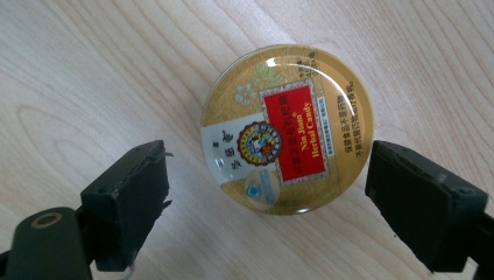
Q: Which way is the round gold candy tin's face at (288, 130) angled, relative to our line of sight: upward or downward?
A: Downward.
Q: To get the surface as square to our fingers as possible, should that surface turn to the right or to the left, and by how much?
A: Turn it to the left by 1°.
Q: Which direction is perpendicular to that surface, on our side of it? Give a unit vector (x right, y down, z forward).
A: (0.02, 0.24, -0.97)
